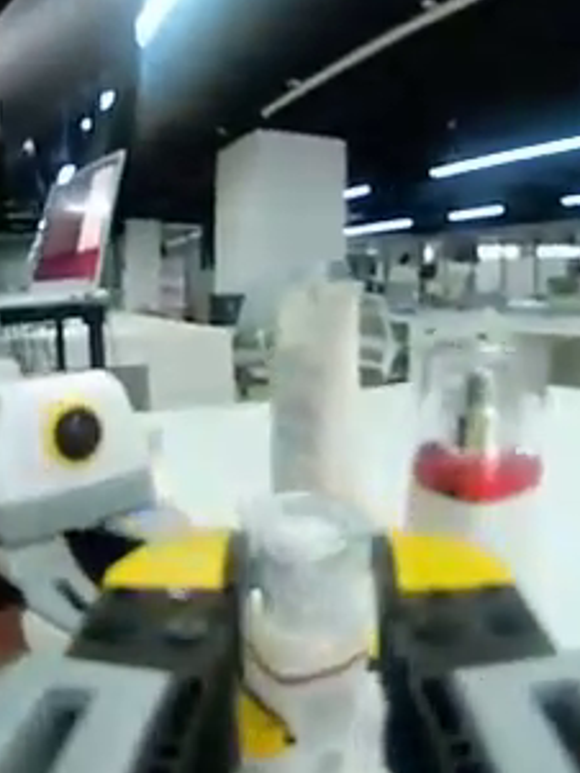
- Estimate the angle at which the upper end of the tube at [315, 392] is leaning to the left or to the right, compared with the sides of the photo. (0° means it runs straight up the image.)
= Right by 1 deg.
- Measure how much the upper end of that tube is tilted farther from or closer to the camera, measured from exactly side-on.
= Closer by 7 deg.
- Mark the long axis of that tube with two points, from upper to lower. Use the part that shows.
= [317, 278] and [313, 506]
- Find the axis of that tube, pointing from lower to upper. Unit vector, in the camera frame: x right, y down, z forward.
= x=0.02, y=-0.99, z=-0.10
